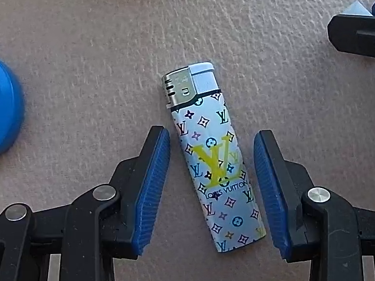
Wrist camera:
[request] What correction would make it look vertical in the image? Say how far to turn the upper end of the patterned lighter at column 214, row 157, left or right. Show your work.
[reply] Ends: upper column 187, row 65; lower column 242, row 246
Result: Turn it 17 degrees right.
